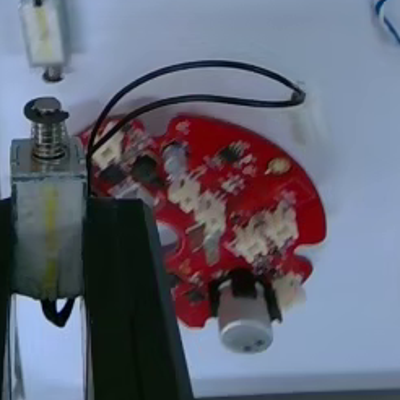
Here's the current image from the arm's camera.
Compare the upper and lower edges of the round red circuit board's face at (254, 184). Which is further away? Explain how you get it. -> Normal (right, down, forward): (0.07, 0.75, -0.66)
Result: the lower edge
